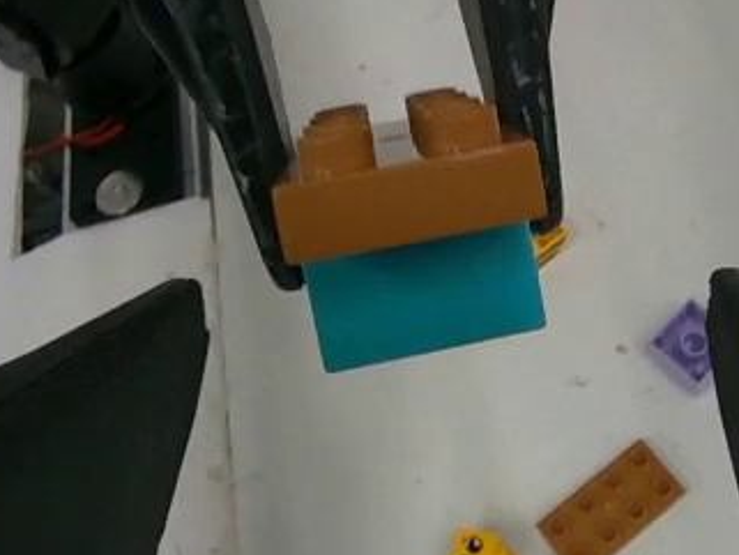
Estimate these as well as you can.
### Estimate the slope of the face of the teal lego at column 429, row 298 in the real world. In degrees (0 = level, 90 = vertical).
46 deg.

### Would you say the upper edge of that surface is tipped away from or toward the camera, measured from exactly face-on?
Toward the camera.

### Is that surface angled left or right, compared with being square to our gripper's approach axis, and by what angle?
Right by 7 deg.

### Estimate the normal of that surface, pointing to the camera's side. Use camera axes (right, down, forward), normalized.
x=-0.03, y=0.35, z=-0.94

